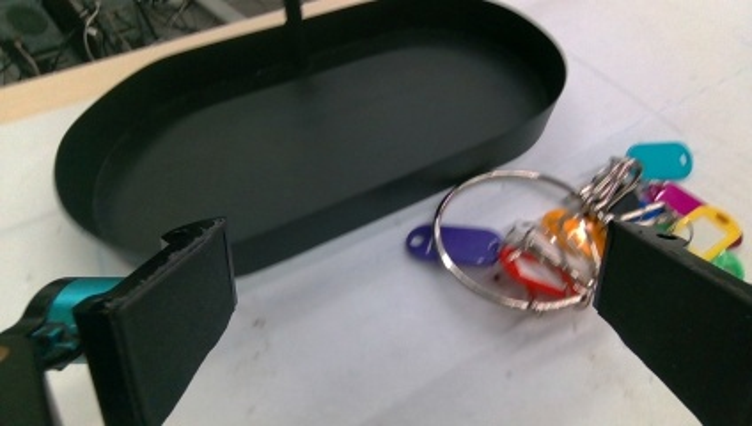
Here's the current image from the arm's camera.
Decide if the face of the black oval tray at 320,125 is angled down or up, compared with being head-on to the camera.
up
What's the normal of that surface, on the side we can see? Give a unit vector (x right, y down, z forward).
x=-0.01, y=-0.56, z=-0.83
